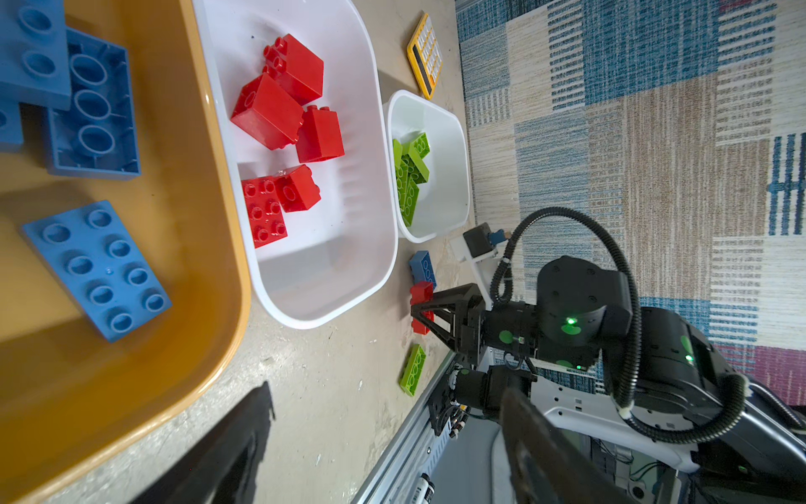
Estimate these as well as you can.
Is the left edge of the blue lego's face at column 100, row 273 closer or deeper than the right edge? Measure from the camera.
closer
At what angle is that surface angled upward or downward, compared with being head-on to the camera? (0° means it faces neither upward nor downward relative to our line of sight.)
downward by 2°
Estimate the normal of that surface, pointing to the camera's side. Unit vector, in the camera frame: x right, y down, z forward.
(0.84, -0.01, -0.54)
